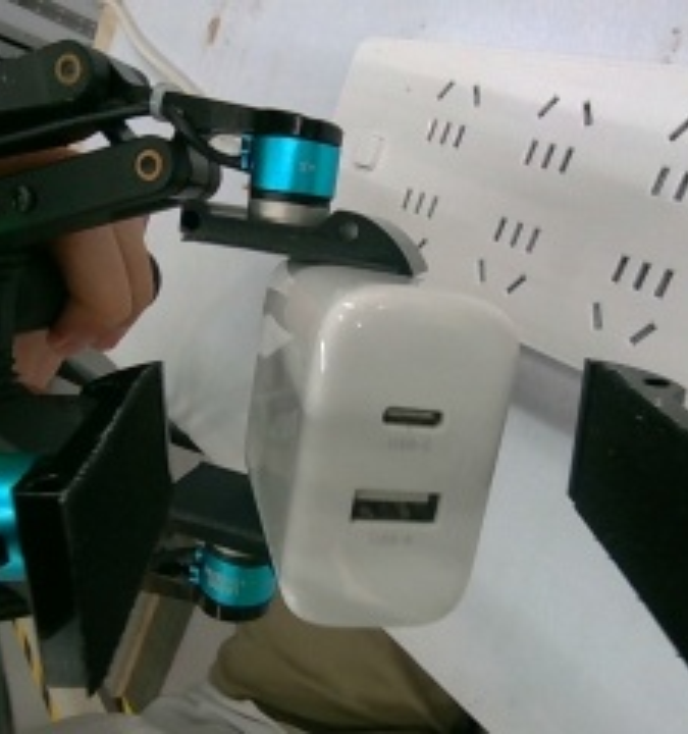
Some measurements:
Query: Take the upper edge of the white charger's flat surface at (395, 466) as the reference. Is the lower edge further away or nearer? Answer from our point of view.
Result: Further away
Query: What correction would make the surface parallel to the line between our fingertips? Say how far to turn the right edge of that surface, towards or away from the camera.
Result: Turn it towards the camera by 5°
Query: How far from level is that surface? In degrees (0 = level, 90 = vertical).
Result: 55°
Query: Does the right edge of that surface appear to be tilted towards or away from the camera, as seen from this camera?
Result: Away
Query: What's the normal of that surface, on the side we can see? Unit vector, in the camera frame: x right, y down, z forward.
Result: x=0.15, y=0.27, z=-0.95
